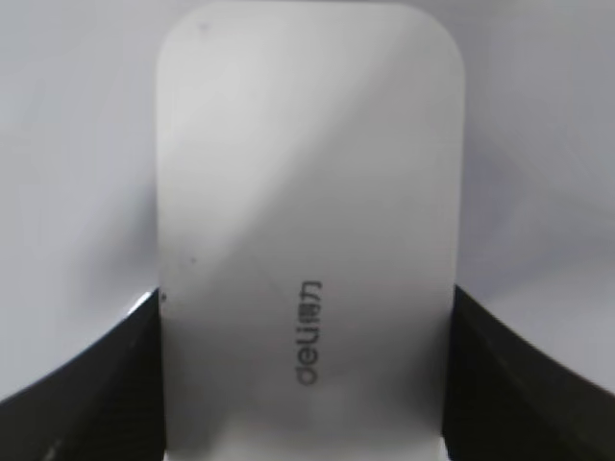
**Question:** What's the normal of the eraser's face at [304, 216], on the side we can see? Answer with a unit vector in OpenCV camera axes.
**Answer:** x=-0.01, y=0.12, z=-0.99

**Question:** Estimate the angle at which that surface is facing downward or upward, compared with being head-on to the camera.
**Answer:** 5 degrees downward

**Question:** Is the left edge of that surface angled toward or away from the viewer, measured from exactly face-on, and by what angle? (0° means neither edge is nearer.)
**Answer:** 1 degree away from the viewer

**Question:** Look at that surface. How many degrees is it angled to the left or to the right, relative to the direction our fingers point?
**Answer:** 2 degrees to the left

